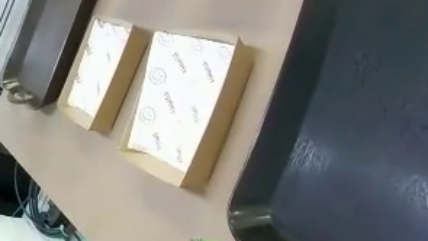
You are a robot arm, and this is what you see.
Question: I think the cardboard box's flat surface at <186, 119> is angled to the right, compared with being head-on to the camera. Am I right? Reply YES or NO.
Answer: NO

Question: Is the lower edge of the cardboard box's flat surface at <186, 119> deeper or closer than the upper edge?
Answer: closer

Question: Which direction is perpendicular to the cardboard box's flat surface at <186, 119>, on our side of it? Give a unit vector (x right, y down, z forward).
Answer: x=-0.67, y=-0.29, z=-0.68

